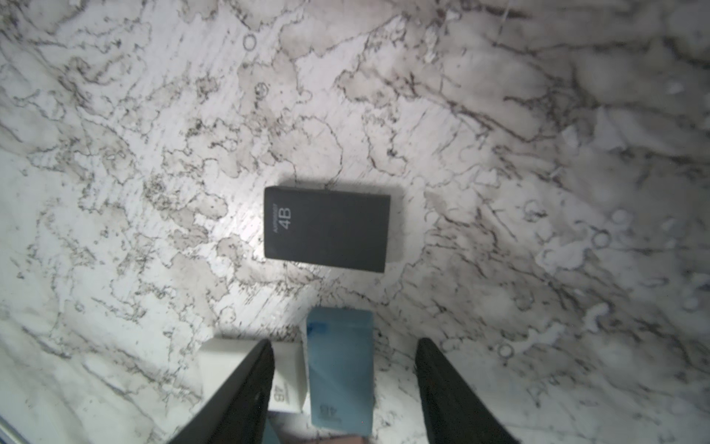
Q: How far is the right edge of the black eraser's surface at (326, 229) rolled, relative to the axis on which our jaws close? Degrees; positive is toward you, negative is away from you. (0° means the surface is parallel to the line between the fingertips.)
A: 8
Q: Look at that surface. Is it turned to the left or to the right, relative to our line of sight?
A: left
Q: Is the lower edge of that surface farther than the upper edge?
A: yep
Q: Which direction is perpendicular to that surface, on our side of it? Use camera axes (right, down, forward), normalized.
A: x=-0.11, y=0.23, z=-0.97
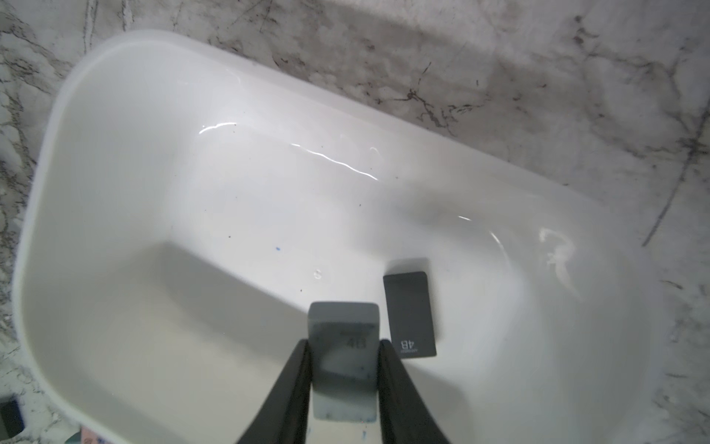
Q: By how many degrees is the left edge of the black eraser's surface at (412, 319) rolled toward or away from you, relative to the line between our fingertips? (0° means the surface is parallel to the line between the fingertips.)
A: away by 4°
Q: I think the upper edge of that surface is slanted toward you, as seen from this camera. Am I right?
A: yep
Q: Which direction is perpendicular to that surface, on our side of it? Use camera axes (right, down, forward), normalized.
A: x=-0.03, y=0.13, z=-0.99
